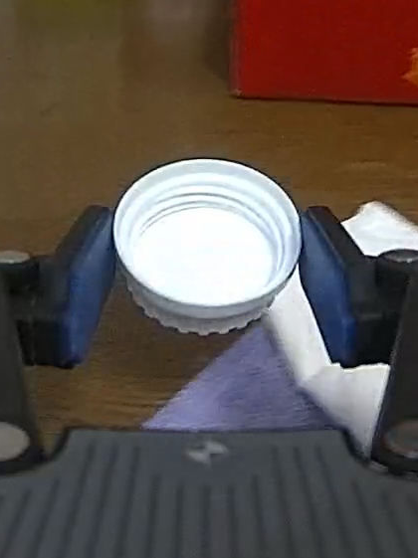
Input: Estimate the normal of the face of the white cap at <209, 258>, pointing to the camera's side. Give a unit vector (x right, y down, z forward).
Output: [0.08, -0.56, -0.82]
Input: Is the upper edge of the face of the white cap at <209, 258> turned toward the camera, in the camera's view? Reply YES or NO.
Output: NO
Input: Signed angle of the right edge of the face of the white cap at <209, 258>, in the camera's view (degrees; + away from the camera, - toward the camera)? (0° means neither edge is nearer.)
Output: 6
